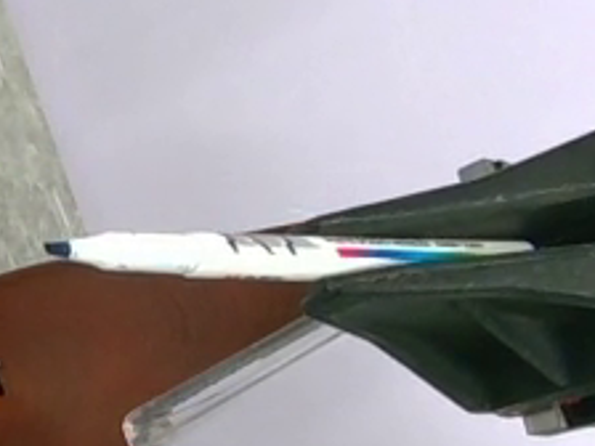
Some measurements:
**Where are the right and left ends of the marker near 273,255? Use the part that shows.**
529,254 and 46,256

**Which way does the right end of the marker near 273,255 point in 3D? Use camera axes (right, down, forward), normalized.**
[0.83, 0.02, 0.55]

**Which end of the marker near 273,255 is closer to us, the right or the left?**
Left.

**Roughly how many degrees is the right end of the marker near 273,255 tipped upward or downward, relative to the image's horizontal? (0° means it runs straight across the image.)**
0 degrees.

